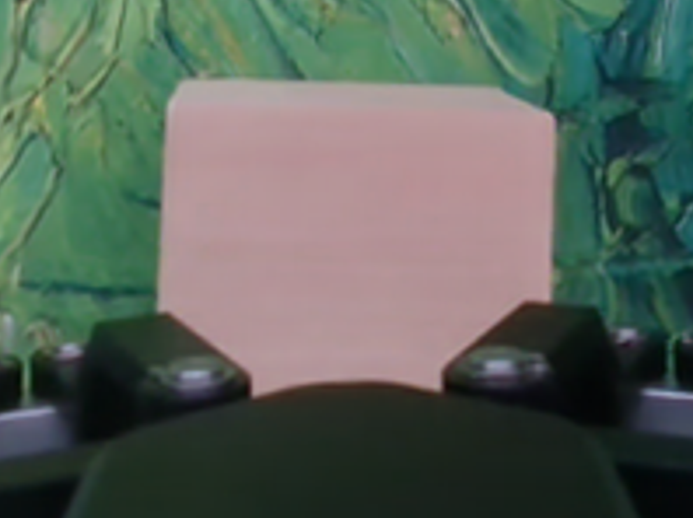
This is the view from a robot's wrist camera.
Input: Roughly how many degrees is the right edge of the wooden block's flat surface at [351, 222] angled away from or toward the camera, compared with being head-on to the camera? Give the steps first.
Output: Normal (right, down, forward): (0.10, 0.05, -0.99)
Result: 6° away.
